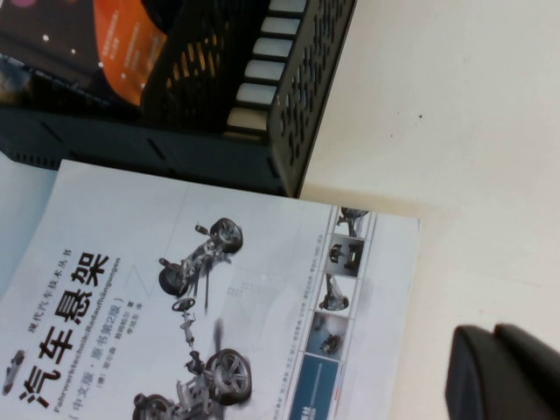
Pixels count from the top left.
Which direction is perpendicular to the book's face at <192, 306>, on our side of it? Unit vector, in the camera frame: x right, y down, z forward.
[-0.17, -0.42, -0.89]
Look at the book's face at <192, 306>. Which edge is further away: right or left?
The left edge
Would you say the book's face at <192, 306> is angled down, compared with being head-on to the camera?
No
